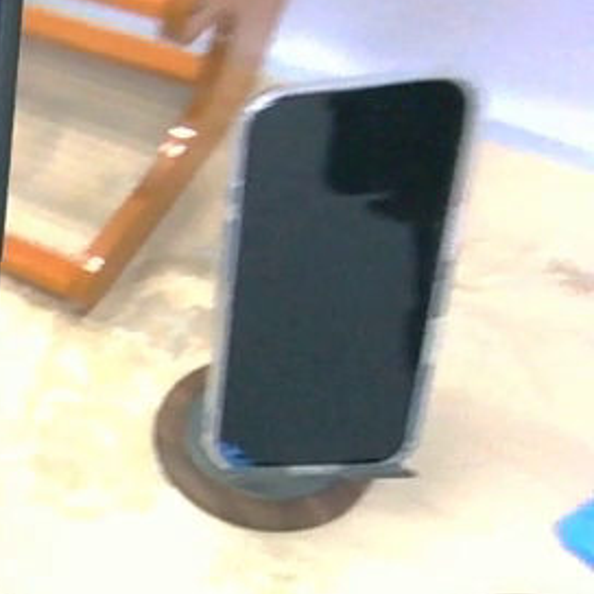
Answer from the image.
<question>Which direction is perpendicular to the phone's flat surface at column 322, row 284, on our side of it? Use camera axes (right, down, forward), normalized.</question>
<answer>[0.30, 0.28, -0.91]</answer>
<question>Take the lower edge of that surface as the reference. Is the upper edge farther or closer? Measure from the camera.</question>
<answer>closer</answer>
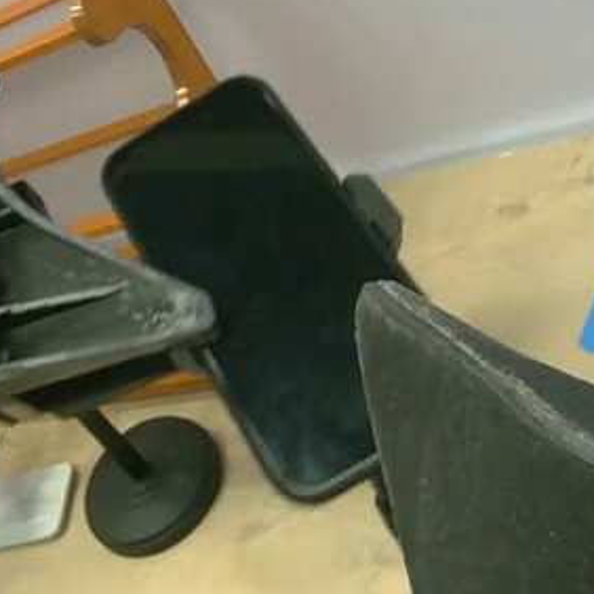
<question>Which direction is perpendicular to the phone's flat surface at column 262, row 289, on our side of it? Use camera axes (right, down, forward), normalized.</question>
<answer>[-0.06, -0.27, -0.96]</answer>
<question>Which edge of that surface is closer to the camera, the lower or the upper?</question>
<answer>lower</answer>
